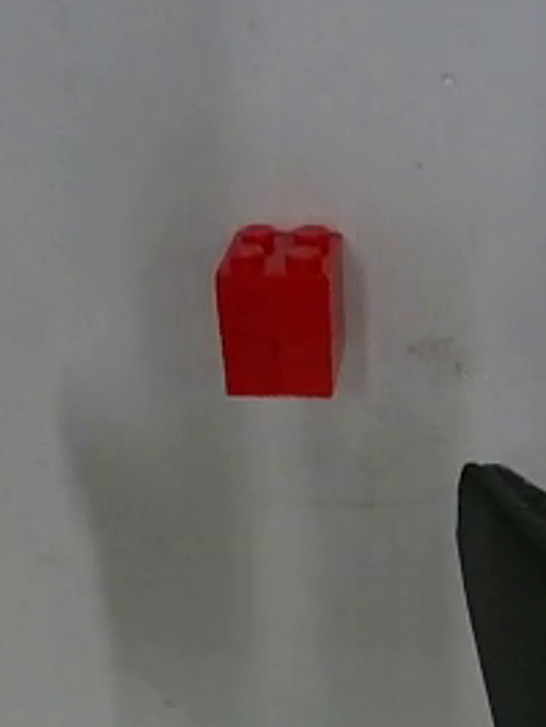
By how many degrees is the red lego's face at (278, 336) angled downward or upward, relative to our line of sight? Downward by 26°.
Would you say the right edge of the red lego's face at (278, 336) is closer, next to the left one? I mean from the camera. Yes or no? Yes.
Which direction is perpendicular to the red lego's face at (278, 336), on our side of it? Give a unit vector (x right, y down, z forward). [-0.15, 0.46, -0.88]
